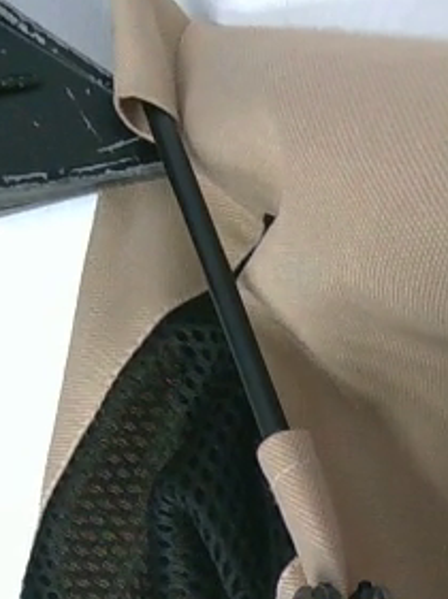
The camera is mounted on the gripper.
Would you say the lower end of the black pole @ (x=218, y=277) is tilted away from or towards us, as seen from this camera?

towards

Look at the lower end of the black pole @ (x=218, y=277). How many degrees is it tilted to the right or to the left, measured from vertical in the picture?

right by 20°

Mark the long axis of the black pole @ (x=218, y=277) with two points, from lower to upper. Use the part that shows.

(x=276, y=433) and (x=154, y=104)

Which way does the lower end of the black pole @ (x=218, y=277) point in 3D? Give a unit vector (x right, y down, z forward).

[0.26, 0.73, -0.63]

